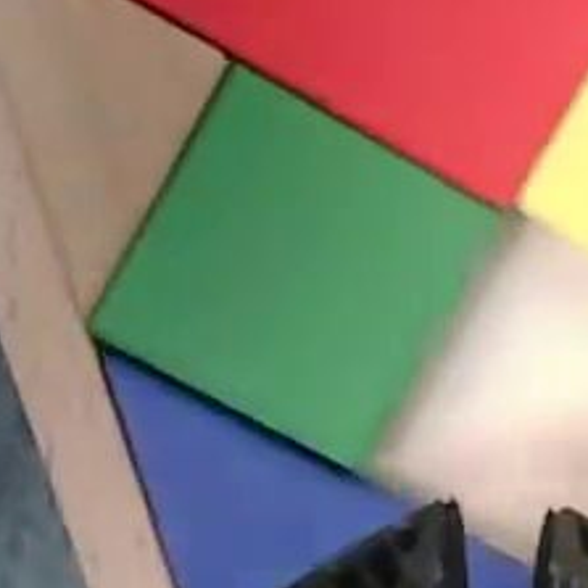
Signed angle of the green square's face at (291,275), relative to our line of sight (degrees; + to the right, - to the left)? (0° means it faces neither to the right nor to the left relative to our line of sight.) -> -8
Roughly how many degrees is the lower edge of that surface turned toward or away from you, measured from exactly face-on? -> 6° away
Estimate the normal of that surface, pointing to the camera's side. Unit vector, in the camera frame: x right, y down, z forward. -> (-0.14, 0.12, -0.98)
